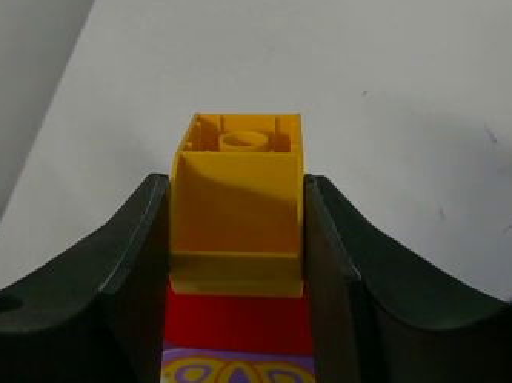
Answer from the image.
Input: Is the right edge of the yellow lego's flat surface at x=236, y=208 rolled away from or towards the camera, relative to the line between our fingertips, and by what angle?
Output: Towards the camera by 3°.
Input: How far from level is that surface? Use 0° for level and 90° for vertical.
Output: 43°.
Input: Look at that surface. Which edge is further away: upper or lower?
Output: The upper edge.
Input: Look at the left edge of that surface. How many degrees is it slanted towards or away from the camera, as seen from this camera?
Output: Away from the camera by 4°.
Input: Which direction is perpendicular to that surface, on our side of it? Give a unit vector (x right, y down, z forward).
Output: x=-0.04, y=-0.20, z=-0.98
